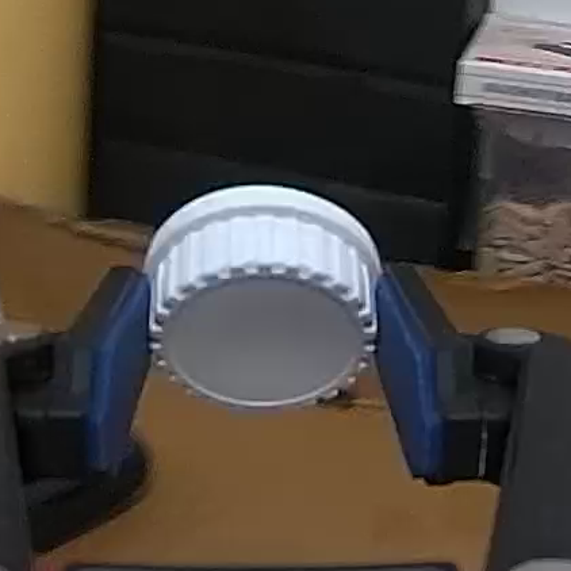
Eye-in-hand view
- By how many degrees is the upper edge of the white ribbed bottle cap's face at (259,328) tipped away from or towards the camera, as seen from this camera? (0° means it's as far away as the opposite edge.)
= 35° towards.
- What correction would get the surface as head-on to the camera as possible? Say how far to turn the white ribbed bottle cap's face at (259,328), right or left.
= Turn it 2° left.
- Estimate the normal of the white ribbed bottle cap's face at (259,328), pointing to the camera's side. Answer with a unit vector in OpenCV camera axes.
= [0.05, 0.54, -0.84]
